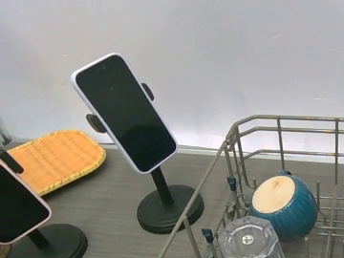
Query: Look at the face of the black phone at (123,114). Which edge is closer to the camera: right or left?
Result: the left edge
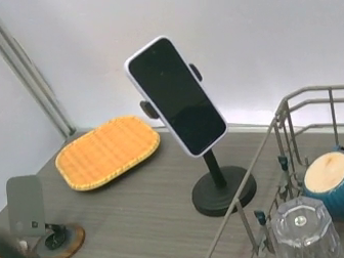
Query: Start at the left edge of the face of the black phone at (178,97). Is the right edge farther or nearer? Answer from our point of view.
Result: farther
